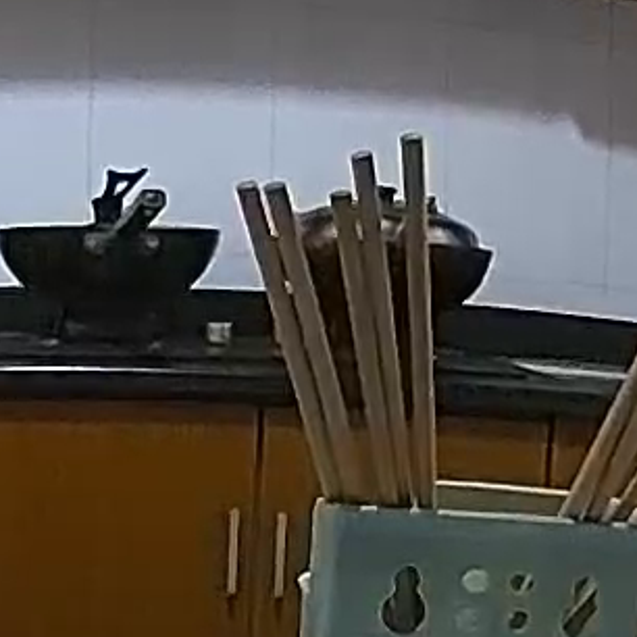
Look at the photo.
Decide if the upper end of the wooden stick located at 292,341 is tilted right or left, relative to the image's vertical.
left
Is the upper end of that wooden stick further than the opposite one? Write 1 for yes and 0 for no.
0
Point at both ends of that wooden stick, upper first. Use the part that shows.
244,183 and 338,500
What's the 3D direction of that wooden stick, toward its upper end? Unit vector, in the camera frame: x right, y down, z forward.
x=-0.24, y=-0.89, z=-0.38
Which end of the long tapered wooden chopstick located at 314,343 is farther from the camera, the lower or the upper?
the lower end
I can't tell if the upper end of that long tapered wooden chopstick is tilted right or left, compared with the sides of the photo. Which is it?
left
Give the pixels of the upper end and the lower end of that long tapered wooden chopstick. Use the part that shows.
269,185 and 356,503
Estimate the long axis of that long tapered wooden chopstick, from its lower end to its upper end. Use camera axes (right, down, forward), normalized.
x=-0.23, y=-0.90, z=-0.38
